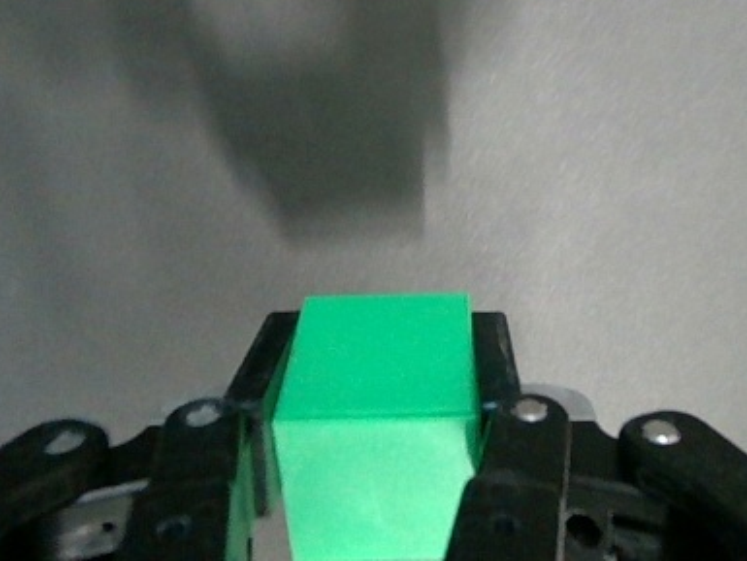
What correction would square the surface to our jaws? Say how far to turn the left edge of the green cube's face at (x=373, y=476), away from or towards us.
turn it away from us by 1°
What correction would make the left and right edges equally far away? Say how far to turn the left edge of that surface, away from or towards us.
turn it towards us by 3°
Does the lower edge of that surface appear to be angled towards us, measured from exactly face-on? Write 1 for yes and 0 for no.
0
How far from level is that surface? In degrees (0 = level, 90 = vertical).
11°
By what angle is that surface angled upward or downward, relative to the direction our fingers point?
down by 14°
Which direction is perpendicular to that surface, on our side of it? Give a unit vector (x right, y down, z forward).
(-0.05, 0.53, -0.84)
